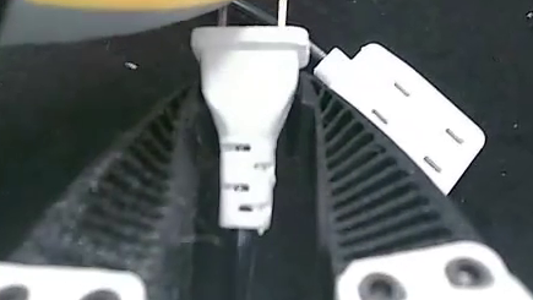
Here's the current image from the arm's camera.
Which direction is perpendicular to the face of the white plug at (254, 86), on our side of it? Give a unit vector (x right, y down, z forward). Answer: x=-0.05, y=-0.05, z=-1.00
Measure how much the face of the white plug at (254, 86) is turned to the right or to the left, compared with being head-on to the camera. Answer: to the left by 4°
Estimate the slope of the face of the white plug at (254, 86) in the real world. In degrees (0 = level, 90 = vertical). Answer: 12°
